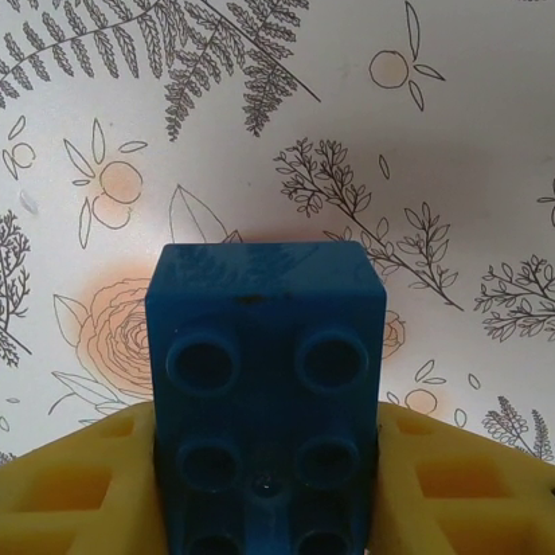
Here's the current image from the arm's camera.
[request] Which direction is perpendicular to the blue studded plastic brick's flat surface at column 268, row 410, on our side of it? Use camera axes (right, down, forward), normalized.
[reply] (0.06, 0.30, -0.95)
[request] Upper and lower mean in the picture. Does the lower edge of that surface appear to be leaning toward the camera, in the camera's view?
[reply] no
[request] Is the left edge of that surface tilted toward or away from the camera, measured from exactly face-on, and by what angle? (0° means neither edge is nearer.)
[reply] toward the camera by 3°
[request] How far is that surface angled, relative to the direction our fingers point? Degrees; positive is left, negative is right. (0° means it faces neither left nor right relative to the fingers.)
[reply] -1
